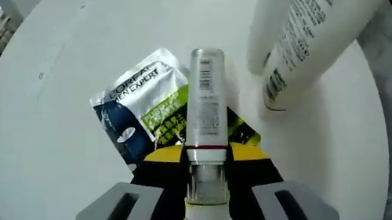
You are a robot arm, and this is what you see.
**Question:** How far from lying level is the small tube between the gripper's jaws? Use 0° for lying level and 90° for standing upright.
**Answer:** 4 degrees

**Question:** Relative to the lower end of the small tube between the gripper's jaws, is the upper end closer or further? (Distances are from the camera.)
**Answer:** Further

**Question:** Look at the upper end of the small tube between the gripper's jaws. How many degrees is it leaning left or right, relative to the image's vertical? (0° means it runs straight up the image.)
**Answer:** 0 degrees

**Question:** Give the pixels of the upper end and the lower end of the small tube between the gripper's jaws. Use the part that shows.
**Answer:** (206, 48) and (205, 204)

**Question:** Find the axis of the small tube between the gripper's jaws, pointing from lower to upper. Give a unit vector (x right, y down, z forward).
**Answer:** [0.03, -0.96, 0.28]

